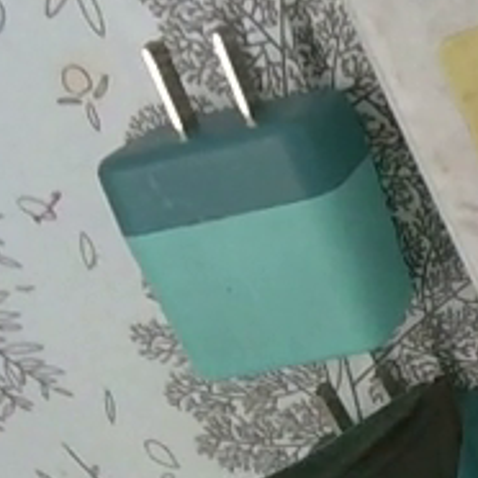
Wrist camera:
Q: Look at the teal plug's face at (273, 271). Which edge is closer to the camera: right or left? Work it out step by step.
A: Normal (right, down, forward): (-0.34, 0.41, -0.85)
Result: right
